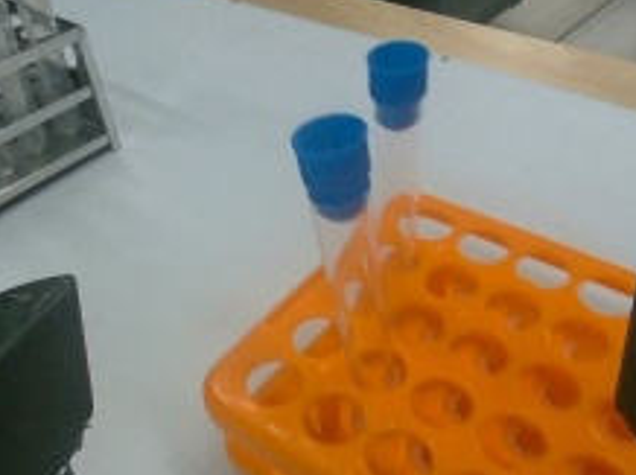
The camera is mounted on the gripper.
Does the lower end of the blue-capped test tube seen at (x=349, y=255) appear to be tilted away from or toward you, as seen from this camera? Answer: Away from me.
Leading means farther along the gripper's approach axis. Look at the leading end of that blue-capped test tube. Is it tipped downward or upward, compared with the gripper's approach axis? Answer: Downward.
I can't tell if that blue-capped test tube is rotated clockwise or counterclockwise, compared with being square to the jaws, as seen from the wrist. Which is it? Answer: Counterclockwise.
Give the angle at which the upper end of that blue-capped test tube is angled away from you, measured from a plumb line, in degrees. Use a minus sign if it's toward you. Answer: -11
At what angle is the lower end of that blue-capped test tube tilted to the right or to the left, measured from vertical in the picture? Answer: To the right by 10°.
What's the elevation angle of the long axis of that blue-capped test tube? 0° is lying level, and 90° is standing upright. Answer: 78°.
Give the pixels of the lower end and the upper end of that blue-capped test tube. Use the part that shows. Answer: (x=373, y=390) and (x=324, y=116)
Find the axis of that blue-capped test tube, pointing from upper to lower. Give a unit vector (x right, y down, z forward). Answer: [0.15, 0.62, 0.77]
